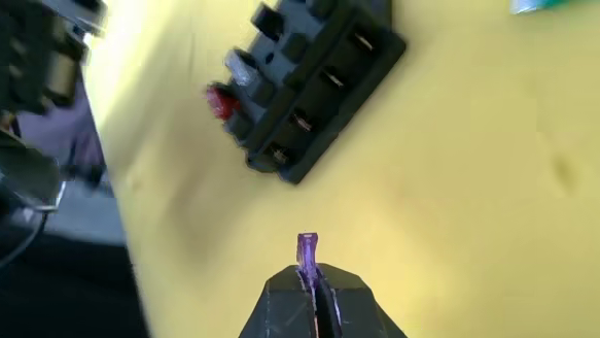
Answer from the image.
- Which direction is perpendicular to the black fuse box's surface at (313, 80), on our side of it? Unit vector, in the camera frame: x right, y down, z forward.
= x=0.13, y=0.45, z=-0.88
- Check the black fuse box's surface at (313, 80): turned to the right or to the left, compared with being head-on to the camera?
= Right.
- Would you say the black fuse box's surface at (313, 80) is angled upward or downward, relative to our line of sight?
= Down.
